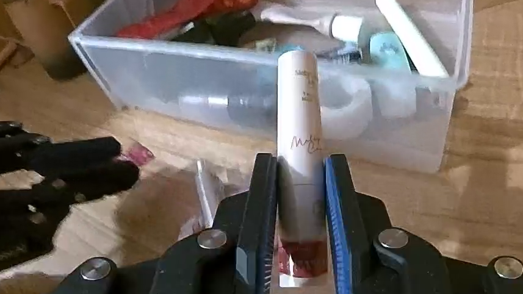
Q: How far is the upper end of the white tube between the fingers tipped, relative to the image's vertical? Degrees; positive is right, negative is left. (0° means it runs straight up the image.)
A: -3
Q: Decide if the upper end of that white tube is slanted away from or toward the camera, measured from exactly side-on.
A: Away
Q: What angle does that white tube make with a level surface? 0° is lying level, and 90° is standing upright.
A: 20°
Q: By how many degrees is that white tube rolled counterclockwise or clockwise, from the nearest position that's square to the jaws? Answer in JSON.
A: {"direction": "counterclockwise", "degrees": 4}
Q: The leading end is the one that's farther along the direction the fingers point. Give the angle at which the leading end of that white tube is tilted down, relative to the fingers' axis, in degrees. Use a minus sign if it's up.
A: -47
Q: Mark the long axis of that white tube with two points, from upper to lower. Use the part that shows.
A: (294, 50) and (307, 286)
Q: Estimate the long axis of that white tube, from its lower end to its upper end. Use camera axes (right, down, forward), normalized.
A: (-0.02, -0.96, 0.29)
